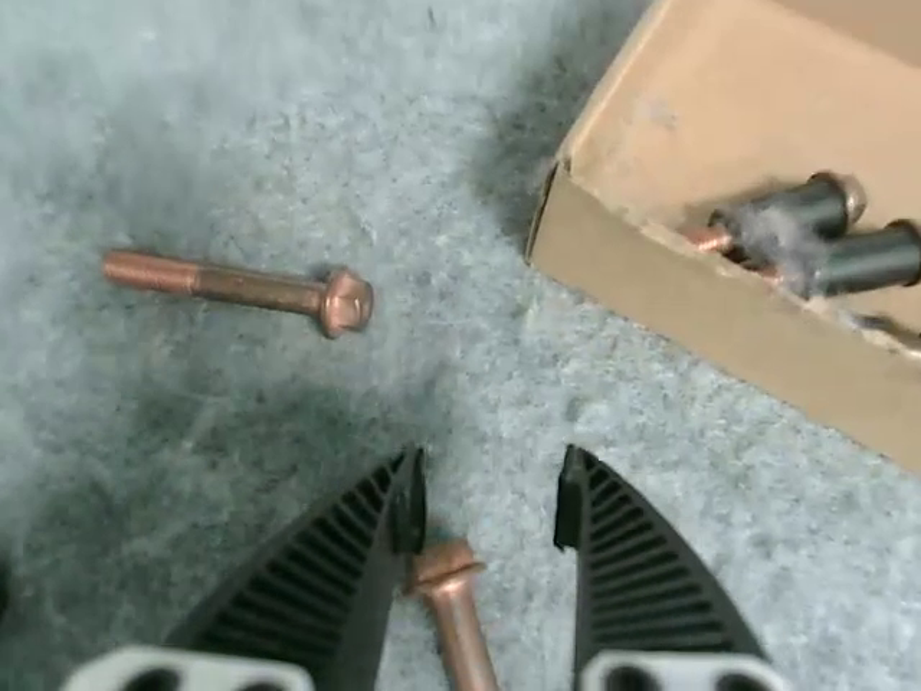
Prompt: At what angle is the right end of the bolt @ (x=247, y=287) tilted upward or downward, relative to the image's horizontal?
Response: down by 10 degrees

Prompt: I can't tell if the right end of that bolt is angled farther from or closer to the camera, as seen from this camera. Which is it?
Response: closer

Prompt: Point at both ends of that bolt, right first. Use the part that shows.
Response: (x=372, y=308) and (x=102, y=263)

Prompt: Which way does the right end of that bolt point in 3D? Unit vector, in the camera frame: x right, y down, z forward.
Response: [0.98, 0.17, -0.10]

